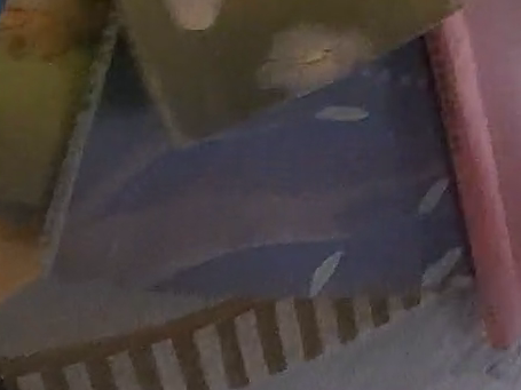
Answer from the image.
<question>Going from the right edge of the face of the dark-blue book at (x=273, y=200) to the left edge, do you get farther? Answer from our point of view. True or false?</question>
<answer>False</answer>
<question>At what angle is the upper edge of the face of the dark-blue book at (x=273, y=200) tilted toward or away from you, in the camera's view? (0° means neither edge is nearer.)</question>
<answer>Toward me by 22 degrees</answer>
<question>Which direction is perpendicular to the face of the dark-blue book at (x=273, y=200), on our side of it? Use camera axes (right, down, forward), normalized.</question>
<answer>x=0.52, y=0.32, z=-0.79</answer>
